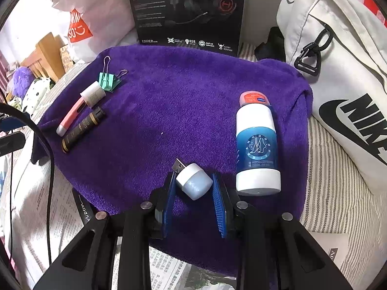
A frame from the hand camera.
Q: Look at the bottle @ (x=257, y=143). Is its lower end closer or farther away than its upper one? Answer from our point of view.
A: closer
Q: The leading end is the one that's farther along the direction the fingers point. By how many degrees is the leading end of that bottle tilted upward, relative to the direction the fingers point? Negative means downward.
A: 45
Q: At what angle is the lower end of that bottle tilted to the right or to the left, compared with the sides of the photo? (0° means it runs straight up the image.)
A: 1° right
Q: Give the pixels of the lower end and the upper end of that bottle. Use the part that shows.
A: (x=256, y=195) and (x=254, y=90)
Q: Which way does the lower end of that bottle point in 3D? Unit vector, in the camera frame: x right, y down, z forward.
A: [-0.20, 0.86, -0.46]
